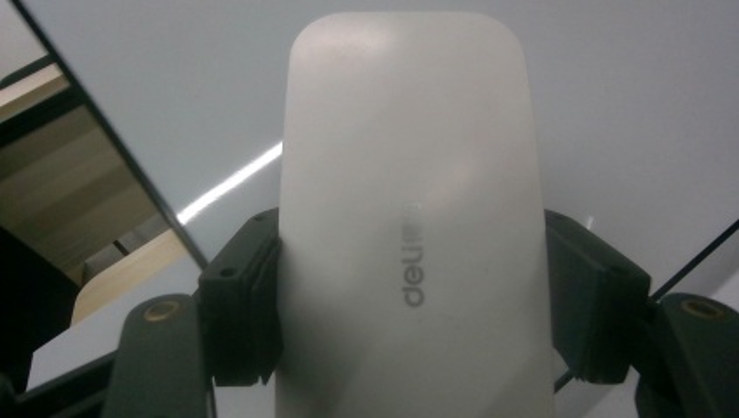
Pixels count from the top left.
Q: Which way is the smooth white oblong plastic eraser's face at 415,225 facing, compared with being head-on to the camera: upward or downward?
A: Up
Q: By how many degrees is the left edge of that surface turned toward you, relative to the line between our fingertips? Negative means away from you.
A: -1
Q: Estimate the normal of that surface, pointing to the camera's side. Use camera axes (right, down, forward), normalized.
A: [-0.01, -0.21, -0.98]
